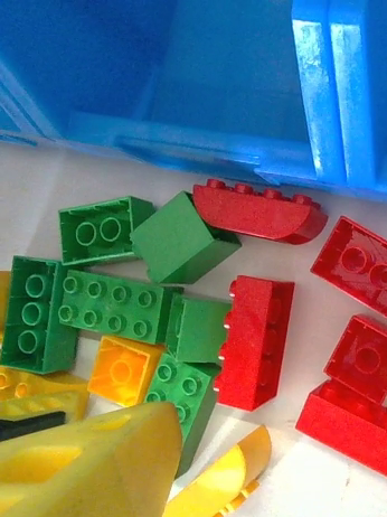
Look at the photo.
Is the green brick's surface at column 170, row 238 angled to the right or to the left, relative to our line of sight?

left

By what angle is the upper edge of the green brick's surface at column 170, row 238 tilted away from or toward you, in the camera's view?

away by 6 degrees

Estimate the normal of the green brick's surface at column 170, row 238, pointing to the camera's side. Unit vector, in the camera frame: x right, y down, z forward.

(-0.52, -0.05, -0.85)

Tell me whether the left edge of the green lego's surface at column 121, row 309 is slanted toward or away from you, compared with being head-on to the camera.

away

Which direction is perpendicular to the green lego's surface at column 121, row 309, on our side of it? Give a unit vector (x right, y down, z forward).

(-0.53, -0.05, -0.85)

